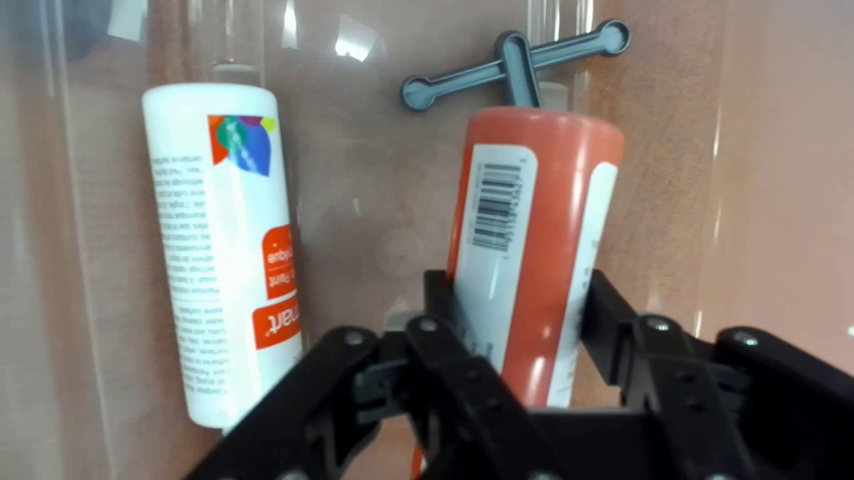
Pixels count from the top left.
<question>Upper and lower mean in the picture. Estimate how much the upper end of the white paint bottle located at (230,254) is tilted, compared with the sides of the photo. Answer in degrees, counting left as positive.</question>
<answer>6</answer>
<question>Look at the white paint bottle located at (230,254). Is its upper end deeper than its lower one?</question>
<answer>nope</answer>
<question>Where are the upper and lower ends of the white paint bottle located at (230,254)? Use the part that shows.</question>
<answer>(211,83) and (248,423)</answer>
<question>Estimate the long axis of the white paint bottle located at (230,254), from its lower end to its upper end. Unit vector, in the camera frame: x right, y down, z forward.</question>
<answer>x=0.02, y=-0.96, z=-0.29</answer>
